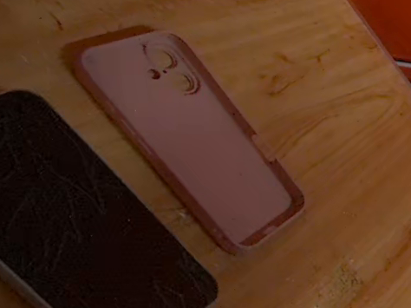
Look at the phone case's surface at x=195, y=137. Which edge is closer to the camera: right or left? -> Left
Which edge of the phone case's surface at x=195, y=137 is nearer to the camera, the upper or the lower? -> Lower
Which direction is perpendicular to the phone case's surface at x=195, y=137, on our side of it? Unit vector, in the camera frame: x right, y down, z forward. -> [0.54, -0.46, -0.71]
